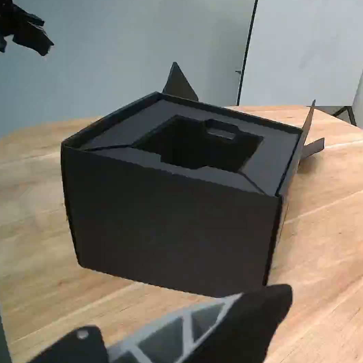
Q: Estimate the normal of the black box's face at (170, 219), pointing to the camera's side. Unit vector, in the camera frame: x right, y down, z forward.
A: x=-0.38, y=0.46, z=-0.80
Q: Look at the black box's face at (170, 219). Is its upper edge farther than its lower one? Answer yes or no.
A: no
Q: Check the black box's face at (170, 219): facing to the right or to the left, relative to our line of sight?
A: to the left
